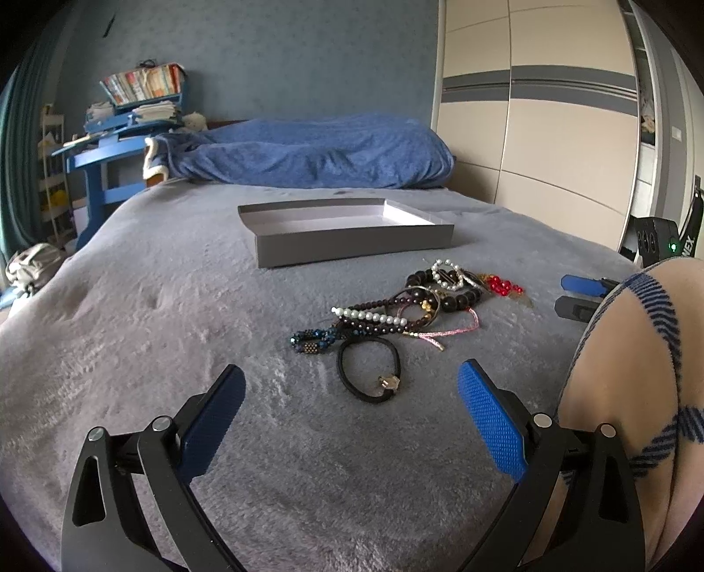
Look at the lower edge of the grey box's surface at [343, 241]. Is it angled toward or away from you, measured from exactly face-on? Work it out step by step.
Normal (right, down, forward): x=0.47, y=0.47, z=-0.75
Result: away
